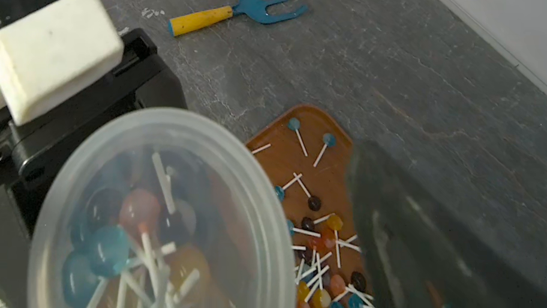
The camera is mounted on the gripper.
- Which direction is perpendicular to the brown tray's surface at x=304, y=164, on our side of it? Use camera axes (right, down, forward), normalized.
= (0.15, -0.35, -0.92)
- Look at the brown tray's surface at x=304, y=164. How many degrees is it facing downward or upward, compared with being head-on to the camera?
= 20 deg upward
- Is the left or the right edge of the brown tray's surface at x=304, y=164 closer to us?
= the left edge
